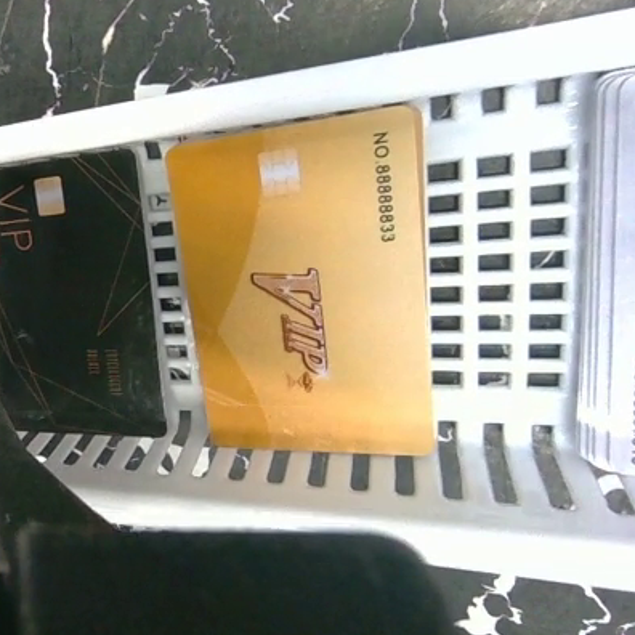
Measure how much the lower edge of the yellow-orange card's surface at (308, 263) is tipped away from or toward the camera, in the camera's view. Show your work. Normal (right, down, forward): (-0.10, 0.41, -0.91)
Result: Away by 20°.
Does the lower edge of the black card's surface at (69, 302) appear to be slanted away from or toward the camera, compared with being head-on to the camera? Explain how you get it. Normal (right, down, forward): (0.08, 0.33, -0.94)
Result: Away.
